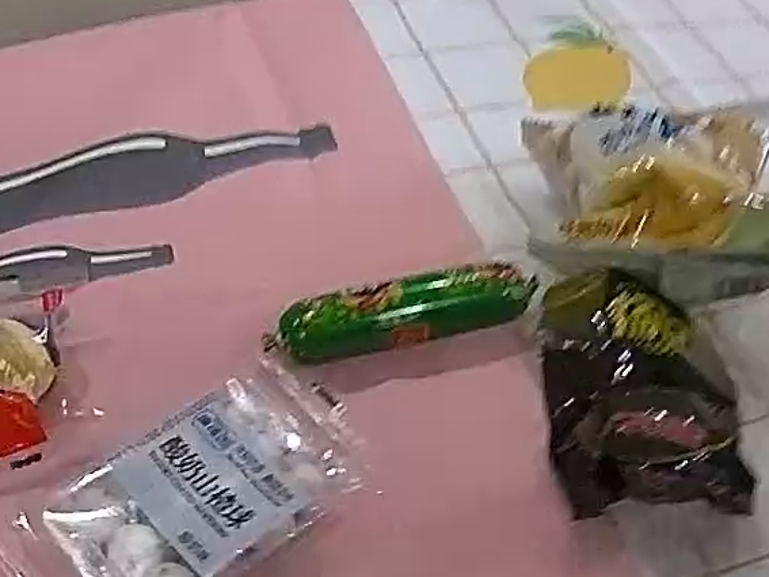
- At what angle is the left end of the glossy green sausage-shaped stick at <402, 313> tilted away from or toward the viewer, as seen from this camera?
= 14 degrees toward
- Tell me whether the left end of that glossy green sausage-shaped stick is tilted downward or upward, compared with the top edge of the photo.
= Down
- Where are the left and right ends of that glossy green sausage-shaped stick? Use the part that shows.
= <270, 341> and <535, 287>
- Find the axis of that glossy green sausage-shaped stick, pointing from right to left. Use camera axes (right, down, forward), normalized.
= [-0.95, 0.19, -0.23]
